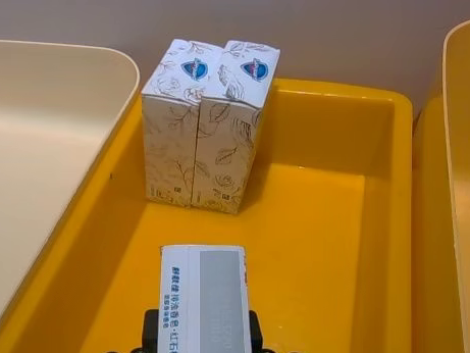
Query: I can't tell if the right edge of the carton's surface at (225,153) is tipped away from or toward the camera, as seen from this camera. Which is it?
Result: Toward.
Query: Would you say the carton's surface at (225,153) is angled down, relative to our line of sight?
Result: Yes.
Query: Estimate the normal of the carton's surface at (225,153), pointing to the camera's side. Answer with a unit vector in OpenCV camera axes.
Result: x=-0.20, y=0.69, z=-0.69
